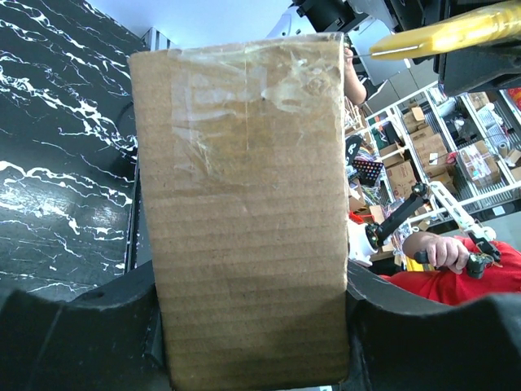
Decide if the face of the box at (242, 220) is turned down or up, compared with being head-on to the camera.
down

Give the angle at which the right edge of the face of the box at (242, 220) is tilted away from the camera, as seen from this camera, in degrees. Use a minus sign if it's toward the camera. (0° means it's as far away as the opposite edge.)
-3

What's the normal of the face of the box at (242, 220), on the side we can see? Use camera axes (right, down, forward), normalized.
[0.01, 0.11, -0.99]

